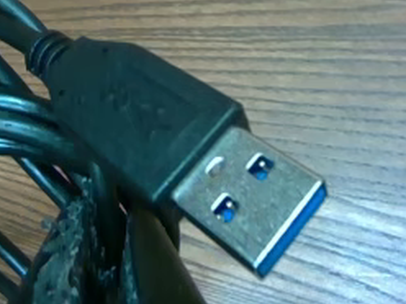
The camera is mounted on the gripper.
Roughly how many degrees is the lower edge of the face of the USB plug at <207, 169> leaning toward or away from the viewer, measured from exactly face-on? Toward by 21°
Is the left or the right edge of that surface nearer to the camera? Right
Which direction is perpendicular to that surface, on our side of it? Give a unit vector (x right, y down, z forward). x=-0.18, y=-0.37, z=-0.91
